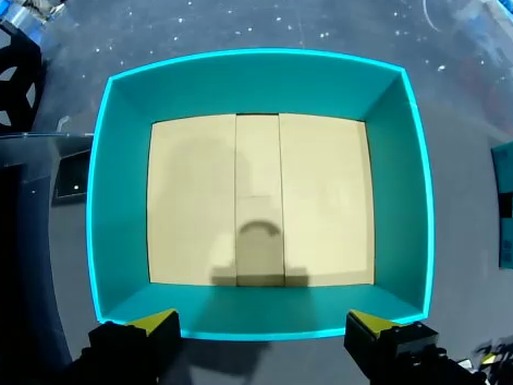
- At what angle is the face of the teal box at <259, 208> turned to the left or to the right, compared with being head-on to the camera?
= Left by 1 degree.
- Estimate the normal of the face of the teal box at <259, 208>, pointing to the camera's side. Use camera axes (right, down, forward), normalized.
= x=-0.03, y=-0.15, z=-0.99
